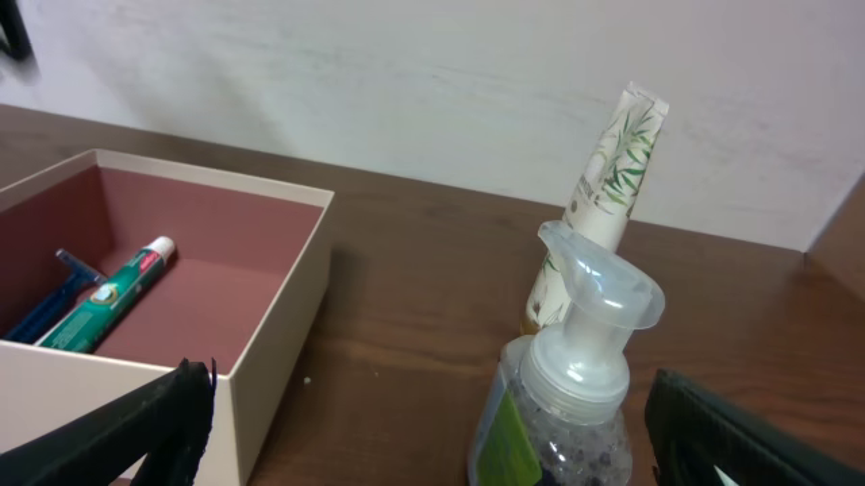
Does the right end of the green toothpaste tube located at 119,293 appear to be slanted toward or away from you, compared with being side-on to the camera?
away
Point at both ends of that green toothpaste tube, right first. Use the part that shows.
172,240 and 57,354
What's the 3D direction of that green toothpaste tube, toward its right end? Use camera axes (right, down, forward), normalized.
[0.09, -0.57, 0.82]
